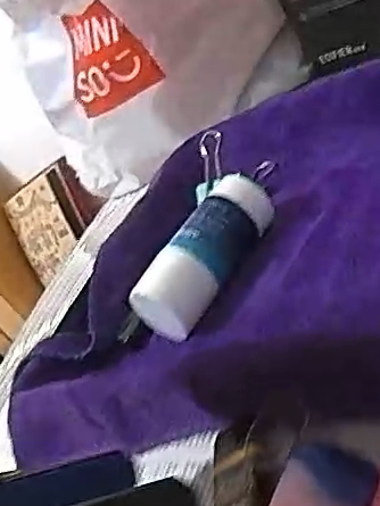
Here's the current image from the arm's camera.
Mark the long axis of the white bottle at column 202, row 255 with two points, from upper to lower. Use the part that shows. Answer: column 260, row 185 and column 149, row 327
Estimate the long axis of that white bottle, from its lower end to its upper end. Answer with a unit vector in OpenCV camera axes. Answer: [0.59, -0.72, 0.37]
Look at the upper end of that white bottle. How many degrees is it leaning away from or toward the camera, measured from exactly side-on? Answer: 23° away.
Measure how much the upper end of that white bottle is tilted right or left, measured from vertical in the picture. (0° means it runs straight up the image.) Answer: 38° right.
